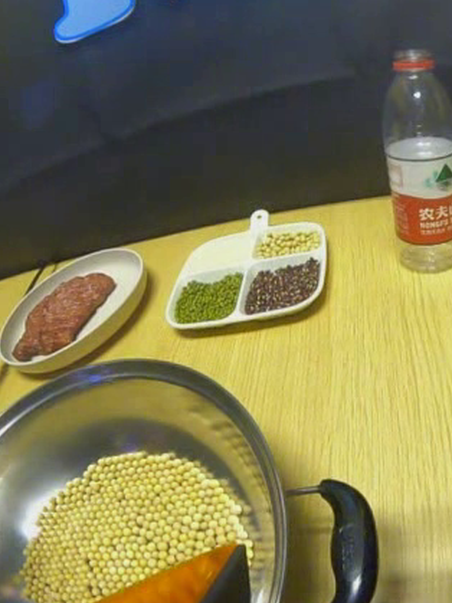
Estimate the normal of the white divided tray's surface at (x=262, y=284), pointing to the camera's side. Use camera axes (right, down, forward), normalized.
x=-0.37, y=-0.73, z=-0.58
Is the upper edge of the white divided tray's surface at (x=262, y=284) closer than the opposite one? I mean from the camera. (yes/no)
No.
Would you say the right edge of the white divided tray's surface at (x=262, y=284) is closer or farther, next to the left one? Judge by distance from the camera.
Closer.
